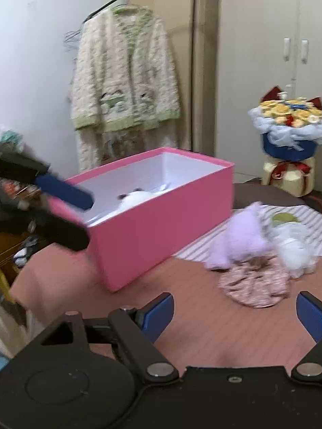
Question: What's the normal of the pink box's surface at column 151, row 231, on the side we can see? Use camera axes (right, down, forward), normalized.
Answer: (0.65, 0.31, -0.70)

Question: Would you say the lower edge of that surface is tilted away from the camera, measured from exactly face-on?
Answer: yep

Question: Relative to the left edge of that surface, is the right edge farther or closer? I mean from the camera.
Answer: farther

